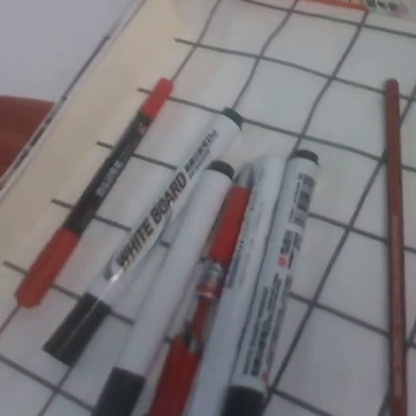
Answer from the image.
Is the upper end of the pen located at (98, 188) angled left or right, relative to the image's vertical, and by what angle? Right by 33°.
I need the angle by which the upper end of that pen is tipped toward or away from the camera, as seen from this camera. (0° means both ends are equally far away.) Away by 16°.
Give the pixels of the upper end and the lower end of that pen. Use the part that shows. (169, 80) and (22, 306)
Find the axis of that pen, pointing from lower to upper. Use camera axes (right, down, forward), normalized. (0.45, -0.84, 0.31)
